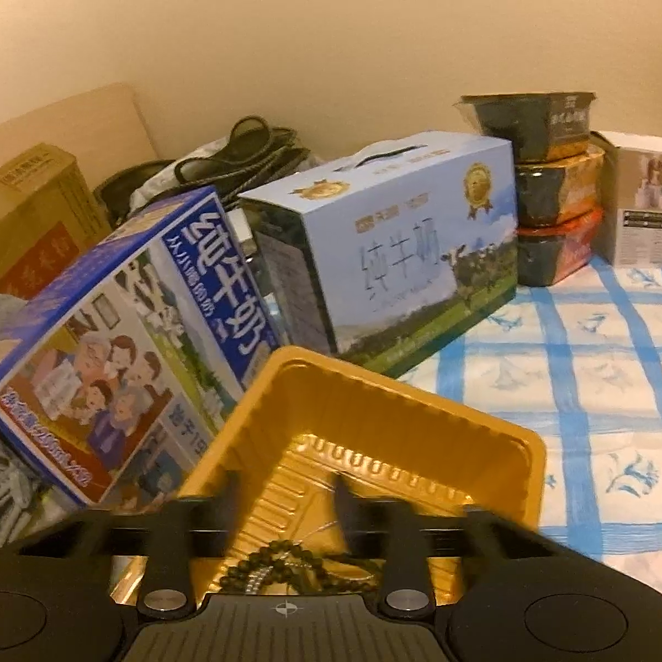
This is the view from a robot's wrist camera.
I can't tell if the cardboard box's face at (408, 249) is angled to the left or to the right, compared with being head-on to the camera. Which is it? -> right
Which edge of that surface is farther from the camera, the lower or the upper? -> lower
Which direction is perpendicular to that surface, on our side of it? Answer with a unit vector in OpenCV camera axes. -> (0.54, 0.37, -0.76)
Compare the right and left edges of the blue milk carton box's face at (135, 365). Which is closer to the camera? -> left
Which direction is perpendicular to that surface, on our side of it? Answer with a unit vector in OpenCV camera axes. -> (0.91, -0.02, -0.42)
